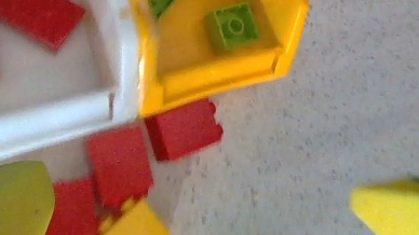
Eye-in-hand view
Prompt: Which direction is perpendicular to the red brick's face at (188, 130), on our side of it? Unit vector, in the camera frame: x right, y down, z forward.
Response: (0.40, -0.08, -0.91)

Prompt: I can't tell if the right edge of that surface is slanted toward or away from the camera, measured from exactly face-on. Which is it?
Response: Away.

